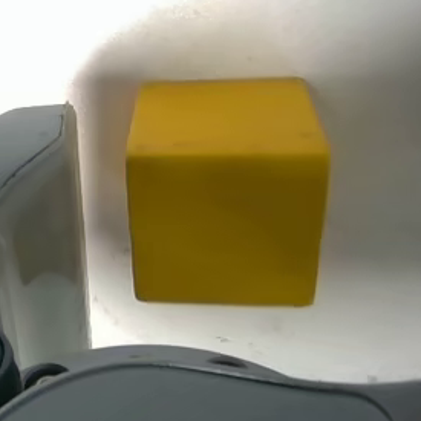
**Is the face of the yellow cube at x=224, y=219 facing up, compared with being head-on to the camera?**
no

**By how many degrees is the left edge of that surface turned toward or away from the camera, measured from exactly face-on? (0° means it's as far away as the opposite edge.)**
1° toward

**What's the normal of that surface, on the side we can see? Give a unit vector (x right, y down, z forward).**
(0.00, 0.51, -0.86)

